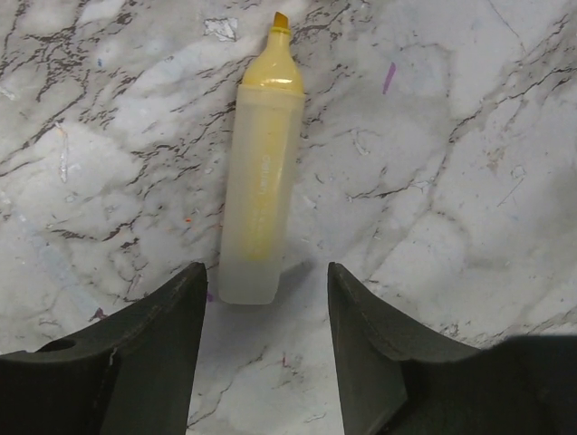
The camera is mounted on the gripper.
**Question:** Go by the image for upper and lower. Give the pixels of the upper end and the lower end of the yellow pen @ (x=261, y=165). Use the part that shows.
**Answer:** (x=278, y=12) and (x=246, y=304)

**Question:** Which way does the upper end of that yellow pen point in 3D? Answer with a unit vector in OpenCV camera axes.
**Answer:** (0.12, -0.97, -0.21)

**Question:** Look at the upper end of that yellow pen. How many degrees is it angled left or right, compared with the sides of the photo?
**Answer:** right by 6°

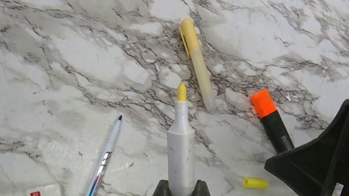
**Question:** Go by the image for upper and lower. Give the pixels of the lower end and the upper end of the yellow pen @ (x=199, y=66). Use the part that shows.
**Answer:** (x=213, y=110) and (x=183, y=19)

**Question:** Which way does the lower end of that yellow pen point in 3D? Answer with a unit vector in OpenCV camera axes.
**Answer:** (0.29, 0.92, -0.25)

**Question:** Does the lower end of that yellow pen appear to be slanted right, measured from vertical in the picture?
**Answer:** yes

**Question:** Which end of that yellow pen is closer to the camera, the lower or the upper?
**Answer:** the lower end

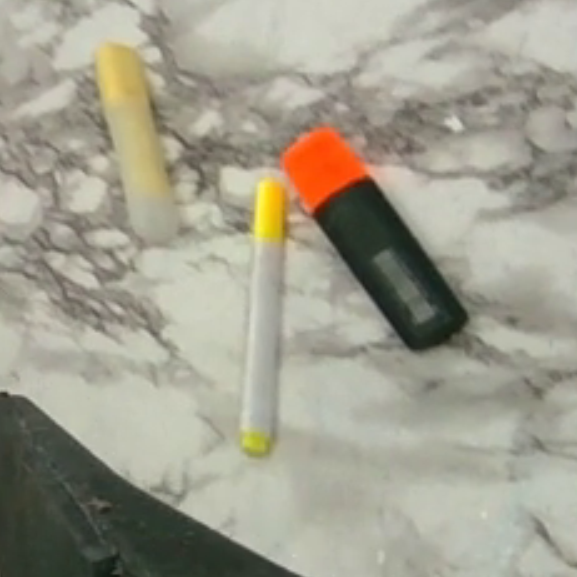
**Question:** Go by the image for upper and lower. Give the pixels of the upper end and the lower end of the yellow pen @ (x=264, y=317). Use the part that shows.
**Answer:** (x=272, y=178) and (x=255, y=456)

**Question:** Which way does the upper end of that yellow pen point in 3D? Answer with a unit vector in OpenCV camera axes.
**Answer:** (0.05, -0.93, 0.38)

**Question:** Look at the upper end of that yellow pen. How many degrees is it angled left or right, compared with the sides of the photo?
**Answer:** right by 3°

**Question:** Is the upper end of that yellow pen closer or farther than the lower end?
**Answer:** farther

